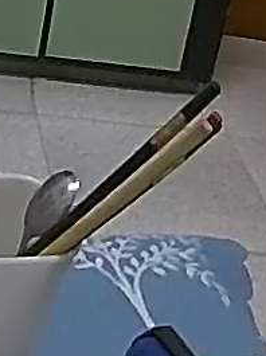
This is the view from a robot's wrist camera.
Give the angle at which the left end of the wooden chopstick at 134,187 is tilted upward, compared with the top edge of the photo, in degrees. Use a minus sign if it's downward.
-39

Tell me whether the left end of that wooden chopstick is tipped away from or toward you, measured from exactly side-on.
away

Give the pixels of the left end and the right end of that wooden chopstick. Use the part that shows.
46,257 and 219,114

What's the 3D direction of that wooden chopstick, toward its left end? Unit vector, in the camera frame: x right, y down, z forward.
[-0.69, 0.56, 0.46]

